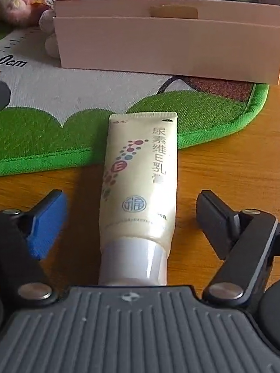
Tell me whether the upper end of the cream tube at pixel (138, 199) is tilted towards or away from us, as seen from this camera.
Away from us.
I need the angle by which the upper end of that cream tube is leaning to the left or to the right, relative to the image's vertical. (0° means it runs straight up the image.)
To the right by 5°.
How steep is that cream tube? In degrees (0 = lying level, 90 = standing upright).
9°.
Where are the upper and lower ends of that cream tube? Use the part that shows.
(145, 110) and (131, 288)
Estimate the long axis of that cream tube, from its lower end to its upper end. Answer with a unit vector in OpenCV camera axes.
x=0.06, y=-0.83, z=0.55
